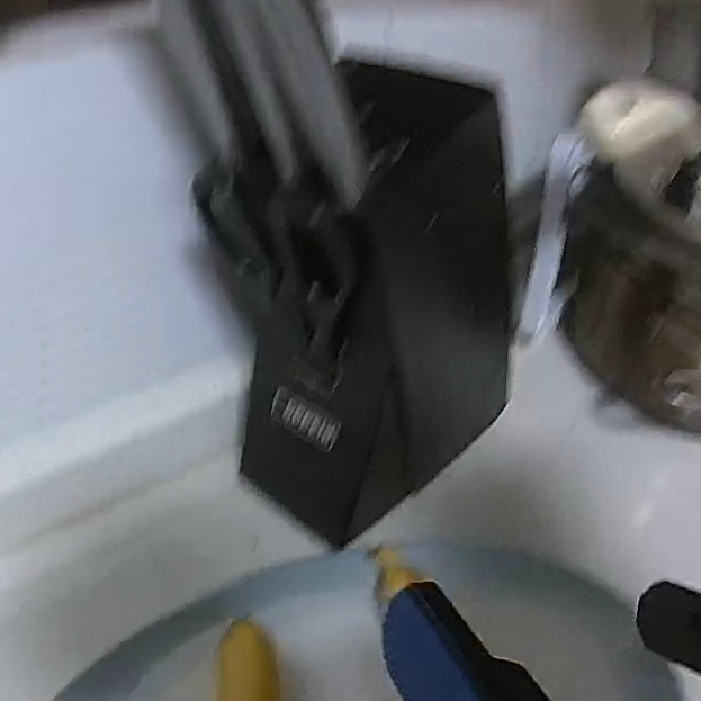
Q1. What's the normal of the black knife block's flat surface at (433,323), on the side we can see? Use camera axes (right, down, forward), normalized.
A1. [0.74, 0.43, -0.51]

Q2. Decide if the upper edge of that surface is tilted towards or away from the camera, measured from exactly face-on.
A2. towards the camera

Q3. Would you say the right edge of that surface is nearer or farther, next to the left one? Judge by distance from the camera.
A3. farther

